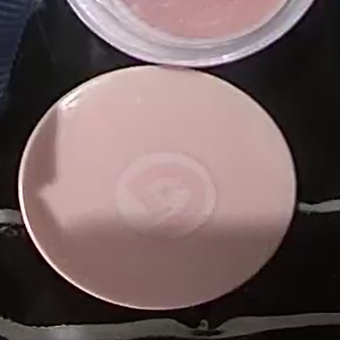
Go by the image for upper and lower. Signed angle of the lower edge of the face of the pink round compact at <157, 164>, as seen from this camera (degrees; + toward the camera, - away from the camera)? -7
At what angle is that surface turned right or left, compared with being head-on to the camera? 10° right
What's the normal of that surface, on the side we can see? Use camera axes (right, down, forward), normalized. [0.18, 0.12, -0.98]
